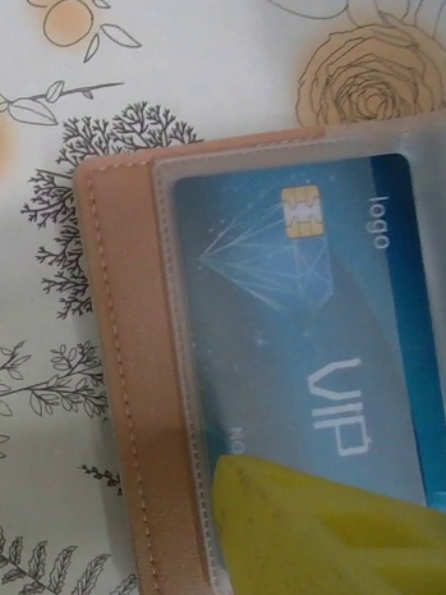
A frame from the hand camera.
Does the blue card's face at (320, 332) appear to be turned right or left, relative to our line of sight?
right

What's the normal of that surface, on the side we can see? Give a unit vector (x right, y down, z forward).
x=0.36, y=-0.02, z=-0.93

